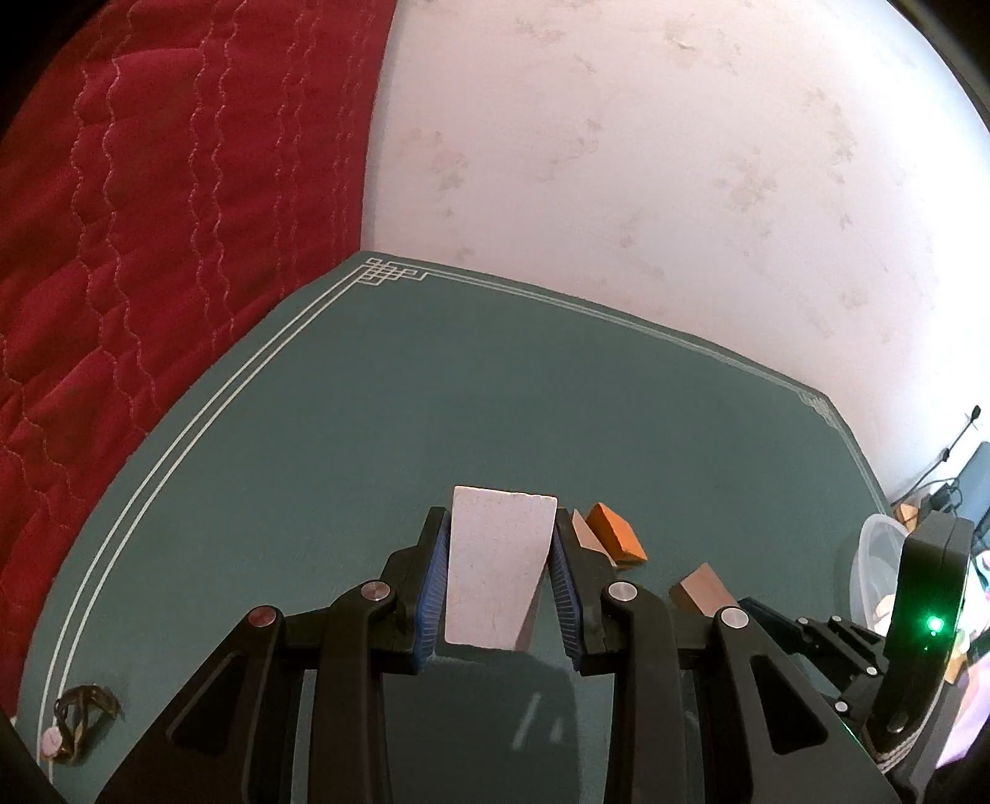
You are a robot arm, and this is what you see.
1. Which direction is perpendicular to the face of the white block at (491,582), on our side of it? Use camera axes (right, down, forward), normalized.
(-0.04, 0.13, -0.99)
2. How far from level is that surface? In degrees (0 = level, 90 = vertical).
58°
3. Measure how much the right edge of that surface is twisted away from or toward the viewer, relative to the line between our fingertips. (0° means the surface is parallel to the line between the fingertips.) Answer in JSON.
{"direction": "toward", "degrees": 3}
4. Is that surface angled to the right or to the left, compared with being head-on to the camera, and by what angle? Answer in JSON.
{"direction": "left", "degrees": 3}
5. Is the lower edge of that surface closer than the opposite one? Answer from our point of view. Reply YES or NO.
NO
